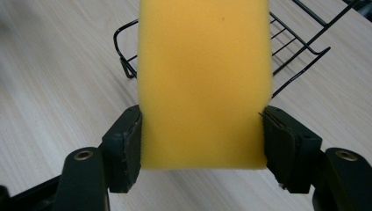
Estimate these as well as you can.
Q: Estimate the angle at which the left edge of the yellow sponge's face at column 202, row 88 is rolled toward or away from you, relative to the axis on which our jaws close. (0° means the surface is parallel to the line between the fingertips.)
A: 1 deg away from me
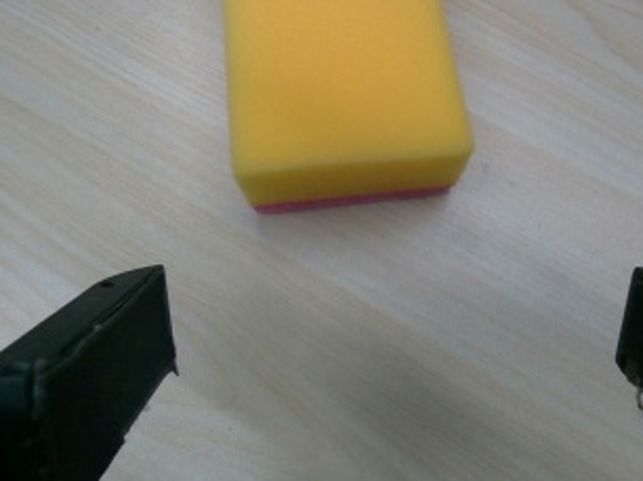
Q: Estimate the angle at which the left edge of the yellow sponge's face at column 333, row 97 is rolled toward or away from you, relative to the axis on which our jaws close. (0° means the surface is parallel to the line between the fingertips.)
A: 1 deg toward me
